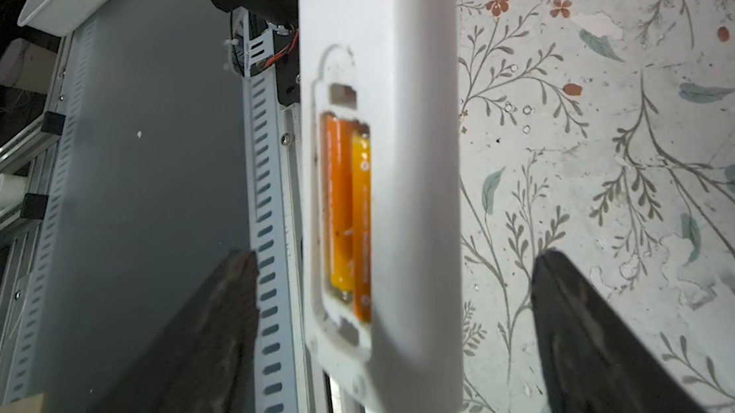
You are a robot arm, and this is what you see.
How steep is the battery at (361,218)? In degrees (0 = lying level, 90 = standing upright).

24°

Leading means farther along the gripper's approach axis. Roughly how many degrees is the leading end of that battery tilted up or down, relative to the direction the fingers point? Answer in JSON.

{"direction": "up", "degrees": 63}

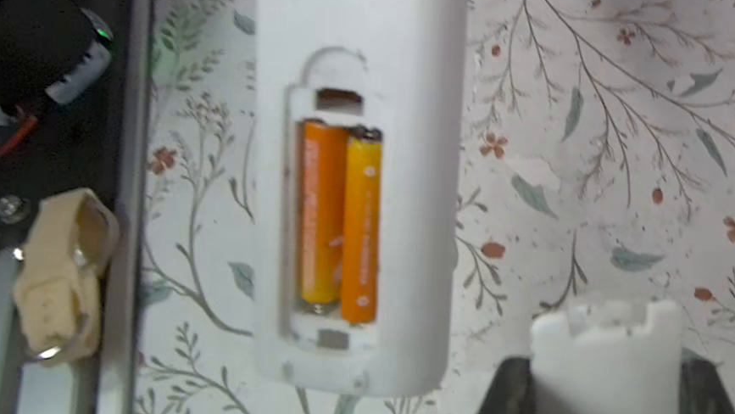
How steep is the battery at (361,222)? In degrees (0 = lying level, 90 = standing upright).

44°

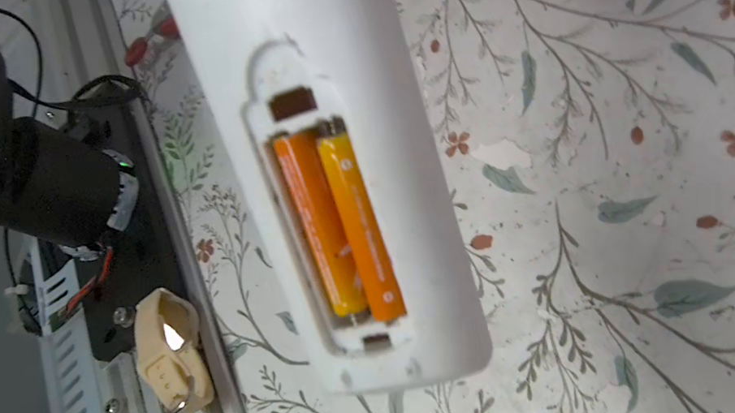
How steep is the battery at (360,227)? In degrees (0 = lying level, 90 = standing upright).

37°

